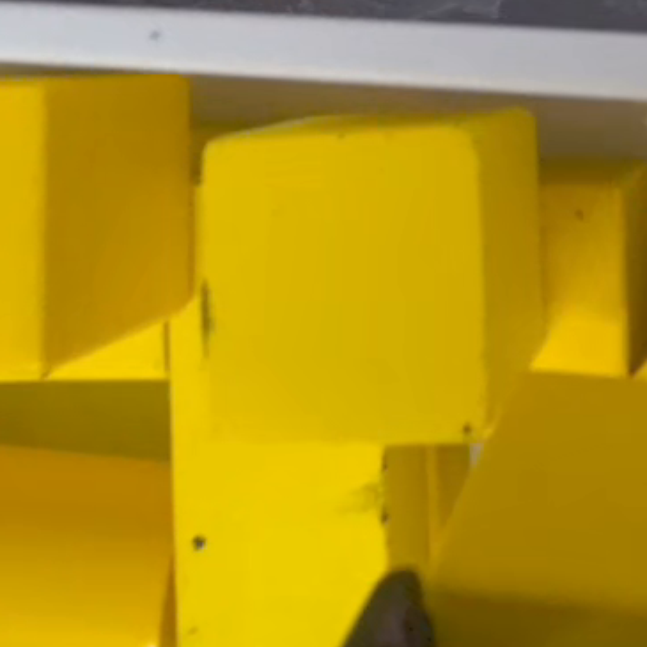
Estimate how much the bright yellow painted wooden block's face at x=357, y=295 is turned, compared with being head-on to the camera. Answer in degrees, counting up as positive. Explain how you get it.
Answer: Normal (right, down, forward): x=-0.39, y=0.30, z=-0.87
Result: -17
